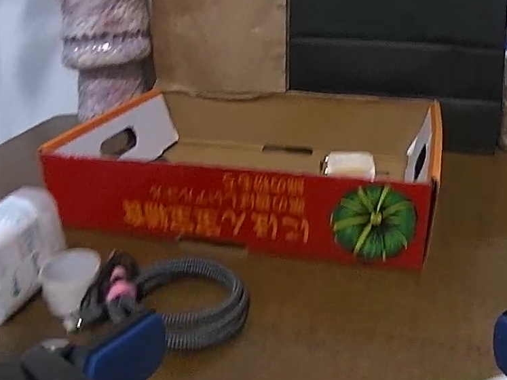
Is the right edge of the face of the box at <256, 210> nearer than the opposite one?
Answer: yes
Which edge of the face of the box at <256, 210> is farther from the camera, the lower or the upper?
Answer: lower
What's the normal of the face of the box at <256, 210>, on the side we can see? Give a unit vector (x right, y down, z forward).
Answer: [-0.32, 0.44, -0.84]
